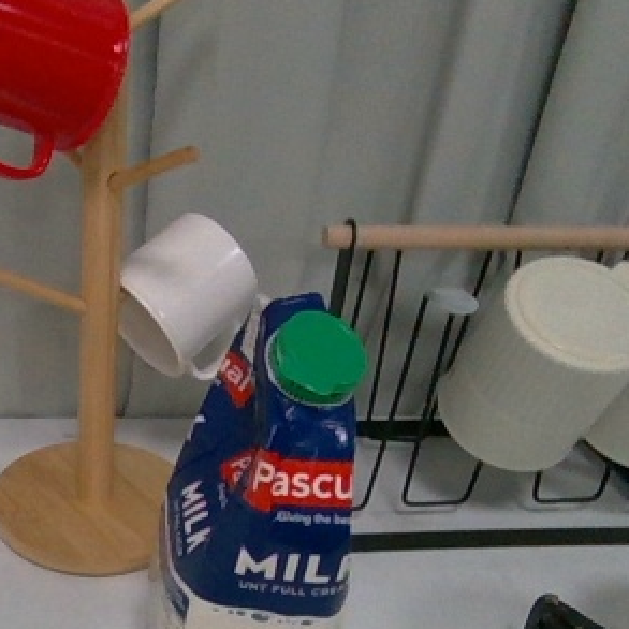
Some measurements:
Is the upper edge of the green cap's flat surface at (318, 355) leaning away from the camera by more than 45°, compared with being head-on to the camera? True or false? False.
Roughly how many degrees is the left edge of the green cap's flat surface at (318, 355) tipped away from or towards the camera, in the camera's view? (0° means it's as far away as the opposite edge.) Towards the camera by 21°.
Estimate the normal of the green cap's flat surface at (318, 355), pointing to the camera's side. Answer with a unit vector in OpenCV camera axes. (0.30, -0.57, -0.77)
